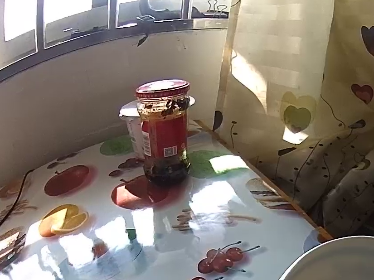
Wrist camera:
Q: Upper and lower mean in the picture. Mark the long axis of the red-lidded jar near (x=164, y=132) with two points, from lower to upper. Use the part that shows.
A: (x=169, y=186) and (x=162, y=80)
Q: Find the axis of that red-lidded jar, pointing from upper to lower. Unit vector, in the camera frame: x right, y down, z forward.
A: x=0.05, y=0.92, z=0.38
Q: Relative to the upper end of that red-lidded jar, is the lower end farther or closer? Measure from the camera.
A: Farther
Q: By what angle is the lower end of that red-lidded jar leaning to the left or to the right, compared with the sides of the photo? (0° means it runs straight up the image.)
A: 3 degrees to the right
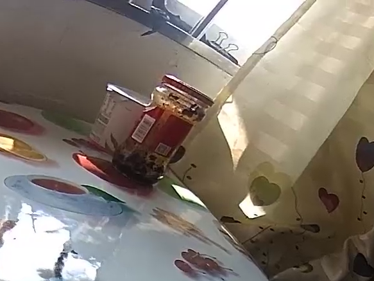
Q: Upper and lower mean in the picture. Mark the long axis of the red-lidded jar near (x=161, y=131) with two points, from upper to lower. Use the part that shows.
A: (x=191, y=86) and (x=132, y=178)
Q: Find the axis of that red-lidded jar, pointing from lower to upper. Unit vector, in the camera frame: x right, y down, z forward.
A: x=0.52, y=-0.85, z=-0.12
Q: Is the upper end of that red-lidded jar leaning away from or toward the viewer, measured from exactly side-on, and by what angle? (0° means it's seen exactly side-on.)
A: 7 degrees toward the viewer
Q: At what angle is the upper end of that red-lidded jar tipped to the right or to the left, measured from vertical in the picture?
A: 32 degrees to the right
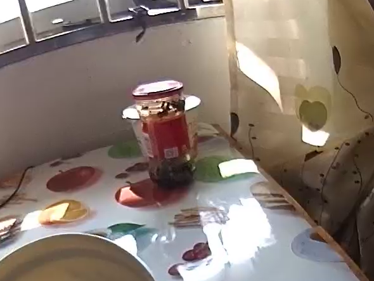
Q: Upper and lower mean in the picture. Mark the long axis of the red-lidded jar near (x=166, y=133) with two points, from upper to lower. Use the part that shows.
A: (x=156, y=81) and (x=176, y=186)
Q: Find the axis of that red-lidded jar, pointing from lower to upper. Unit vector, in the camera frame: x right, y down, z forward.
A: x=-0.15, y=-0.93, z=-0.34
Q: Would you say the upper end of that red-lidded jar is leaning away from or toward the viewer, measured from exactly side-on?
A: Toward the viewer
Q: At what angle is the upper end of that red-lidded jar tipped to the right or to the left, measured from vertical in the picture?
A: 11 degrees to the left
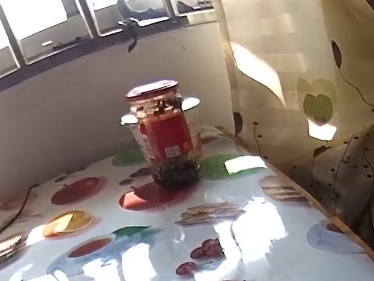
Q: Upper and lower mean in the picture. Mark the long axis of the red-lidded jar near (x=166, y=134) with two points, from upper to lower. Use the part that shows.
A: (x=151, y=82) and (x=180, y=186)
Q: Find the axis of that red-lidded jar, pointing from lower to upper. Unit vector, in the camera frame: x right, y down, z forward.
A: x=-0.22, y=-0.93, z=-0.29
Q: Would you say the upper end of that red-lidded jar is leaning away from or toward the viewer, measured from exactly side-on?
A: Toward the viewer
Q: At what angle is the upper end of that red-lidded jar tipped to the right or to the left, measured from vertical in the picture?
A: 16 degrees to the left
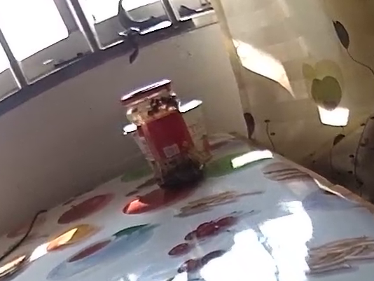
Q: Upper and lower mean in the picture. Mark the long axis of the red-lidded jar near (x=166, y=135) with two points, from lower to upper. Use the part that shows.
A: (x=186, y=185) and (x=145, y=86)
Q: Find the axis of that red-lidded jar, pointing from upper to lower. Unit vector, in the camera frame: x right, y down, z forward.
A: x=0.35, y=0.92, z=0.19
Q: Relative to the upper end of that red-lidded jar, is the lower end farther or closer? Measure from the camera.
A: Farther
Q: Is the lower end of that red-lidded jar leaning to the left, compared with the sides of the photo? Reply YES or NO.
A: NO
